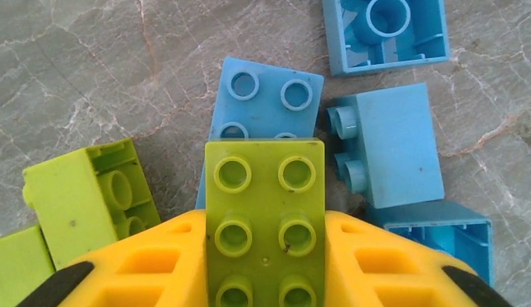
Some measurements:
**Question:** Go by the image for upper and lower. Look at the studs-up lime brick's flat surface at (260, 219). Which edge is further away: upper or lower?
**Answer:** The lower edge

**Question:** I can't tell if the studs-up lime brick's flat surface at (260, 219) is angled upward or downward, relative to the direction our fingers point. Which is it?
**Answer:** Upward

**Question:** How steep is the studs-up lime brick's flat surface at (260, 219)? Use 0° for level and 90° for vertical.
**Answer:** 2 deg

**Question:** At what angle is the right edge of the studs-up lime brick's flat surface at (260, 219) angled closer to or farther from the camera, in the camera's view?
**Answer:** 2 deg closer to the camera

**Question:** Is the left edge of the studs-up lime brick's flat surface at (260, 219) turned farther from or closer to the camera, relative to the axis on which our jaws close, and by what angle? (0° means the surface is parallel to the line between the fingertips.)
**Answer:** 0 deg

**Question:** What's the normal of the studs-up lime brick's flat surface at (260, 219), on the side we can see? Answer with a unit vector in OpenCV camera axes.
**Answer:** x=-0.01, y=0.11, z=-0.99

